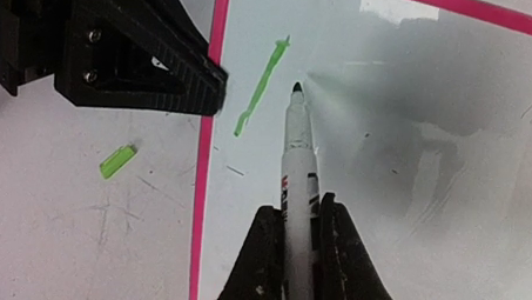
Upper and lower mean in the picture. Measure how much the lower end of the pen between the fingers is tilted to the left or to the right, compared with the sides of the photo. 0°
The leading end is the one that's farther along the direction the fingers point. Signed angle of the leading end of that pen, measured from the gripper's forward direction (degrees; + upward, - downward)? -6
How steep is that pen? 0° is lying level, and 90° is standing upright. 28°
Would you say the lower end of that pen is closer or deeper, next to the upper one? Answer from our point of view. closer
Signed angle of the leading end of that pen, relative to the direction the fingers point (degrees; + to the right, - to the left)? 0
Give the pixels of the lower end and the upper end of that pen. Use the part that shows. [299, 299] and [299, 82]
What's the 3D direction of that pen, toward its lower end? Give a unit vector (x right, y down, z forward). [-0.07, 0.63, -0.78]
